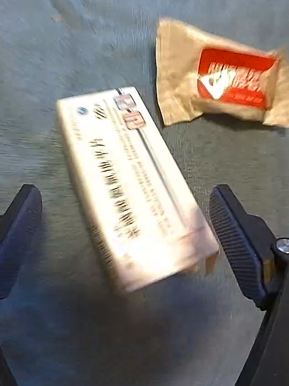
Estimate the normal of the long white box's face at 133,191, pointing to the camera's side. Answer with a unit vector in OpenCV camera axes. x=0.24, y=-0.28, z=-0.93
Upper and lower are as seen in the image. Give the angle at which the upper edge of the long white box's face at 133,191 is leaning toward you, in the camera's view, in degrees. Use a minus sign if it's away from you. -17
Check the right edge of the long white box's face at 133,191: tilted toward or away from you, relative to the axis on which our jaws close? Away from me.
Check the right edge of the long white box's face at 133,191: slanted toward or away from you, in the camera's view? Away from me.
